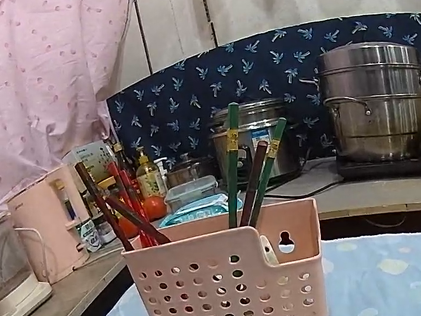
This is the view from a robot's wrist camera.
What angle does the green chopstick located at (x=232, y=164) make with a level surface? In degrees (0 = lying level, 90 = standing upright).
76°
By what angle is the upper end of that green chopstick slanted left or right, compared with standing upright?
13° right
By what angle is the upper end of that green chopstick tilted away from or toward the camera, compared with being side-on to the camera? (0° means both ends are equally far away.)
12° toward
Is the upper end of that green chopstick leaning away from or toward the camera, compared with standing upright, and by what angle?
4° toward
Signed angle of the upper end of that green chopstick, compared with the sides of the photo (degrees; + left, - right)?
0
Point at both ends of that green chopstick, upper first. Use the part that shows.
(x=234, y=102) and (x=233, y=228)
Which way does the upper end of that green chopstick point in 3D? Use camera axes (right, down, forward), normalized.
(-0.04, -0.98, -0.18)
